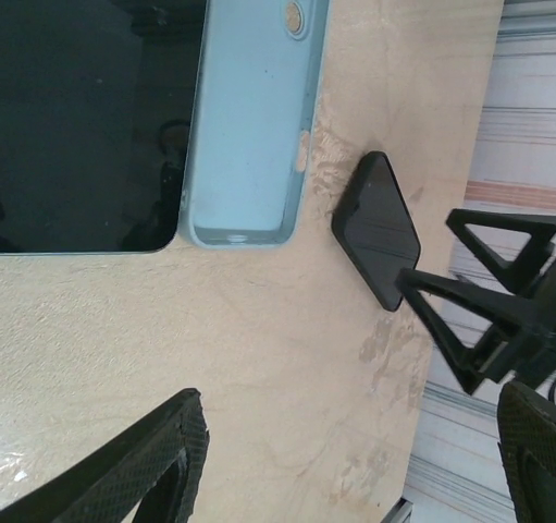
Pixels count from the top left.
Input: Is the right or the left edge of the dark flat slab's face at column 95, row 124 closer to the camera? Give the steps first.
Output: Normal (right, down, forward): [0.74, 0.21, -0.64]
Result: Left
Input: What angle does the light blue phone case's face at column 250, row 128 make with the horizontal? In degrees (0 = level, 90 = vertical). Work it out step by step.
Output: Normal (right, down, forward): [0.76, 0.20, -0.62]
Up: [0.76, 0.20, -0.61]
Result: 0 degrees
